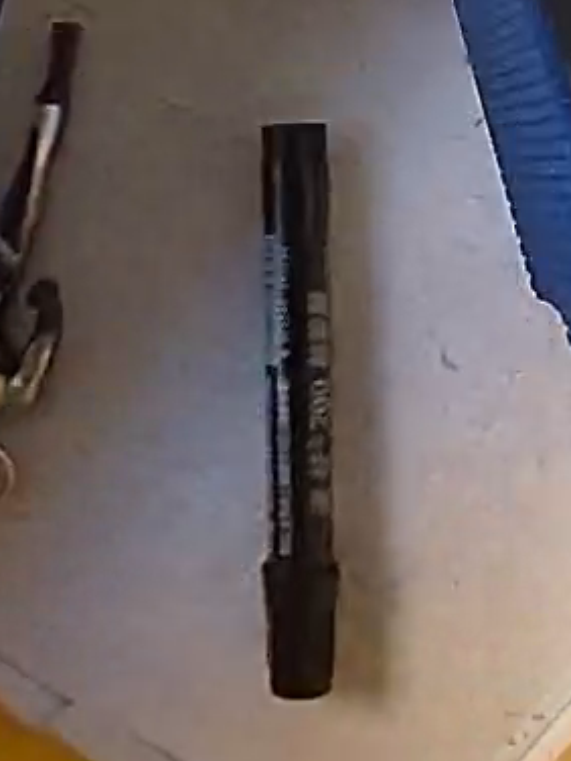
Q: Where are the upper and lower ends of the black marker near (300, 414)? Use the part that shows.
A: (295, 122) and (303, 699)
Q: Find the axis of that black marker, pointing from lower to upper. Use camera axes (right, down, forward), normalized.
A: x=-0.02, y=-0.98, z=-0.18
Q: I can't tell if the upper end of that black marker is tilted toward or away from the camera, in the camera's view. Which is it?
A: Toward
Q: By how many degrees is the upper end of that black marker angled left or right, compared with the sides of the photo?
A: 1° left
